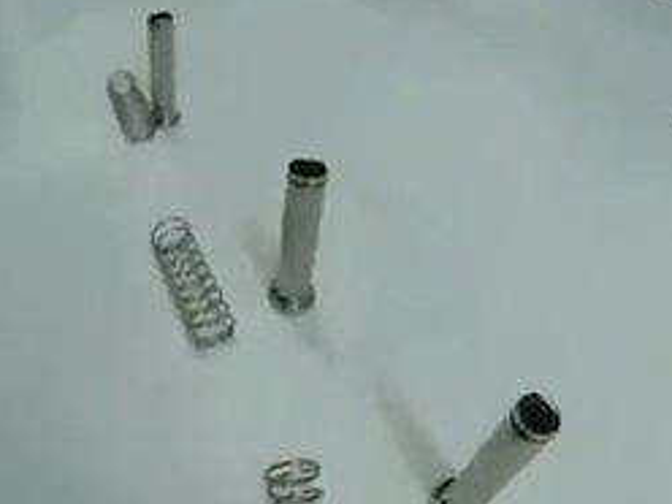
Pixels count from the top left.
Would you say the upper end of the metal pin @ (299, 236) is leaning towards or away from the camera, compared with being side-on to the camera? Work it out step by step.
Ends: upper (310, 160); lower (289, 313)
Axis, lower to upper (right, down, forward): x=0.15, y=-0.71, z=-0.69
Result: towards

